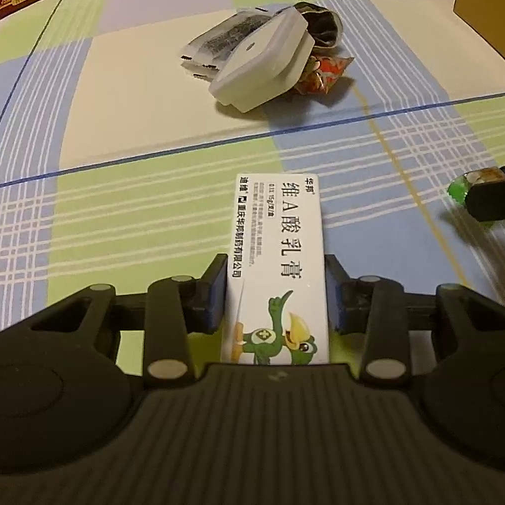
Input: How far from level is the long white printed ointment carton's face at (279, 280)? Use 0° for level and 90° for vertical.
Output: 3 degrees
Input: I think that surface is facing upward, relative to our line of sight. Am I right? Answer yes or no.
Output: yes
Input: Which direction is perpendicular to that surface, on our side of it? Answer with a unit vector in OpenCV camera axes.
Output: [-0.04, -0.47, -0.88]
